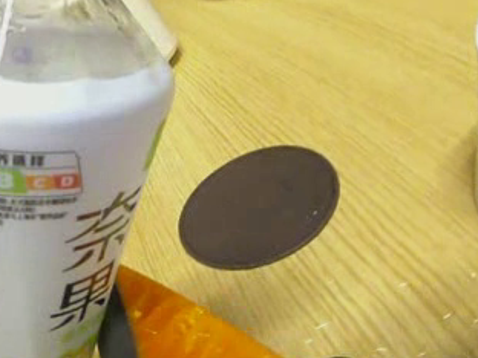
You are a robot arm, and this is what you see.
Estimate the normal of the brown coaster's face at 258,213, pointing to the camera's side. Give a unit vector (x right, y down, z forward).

(-0.35, -0.55, -0.76)

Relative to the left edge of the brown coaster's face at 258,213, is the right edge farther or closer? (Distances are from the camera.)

closer

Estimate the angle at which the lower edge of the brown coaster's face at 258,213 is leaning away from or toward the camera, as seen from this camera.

31 degrees toward

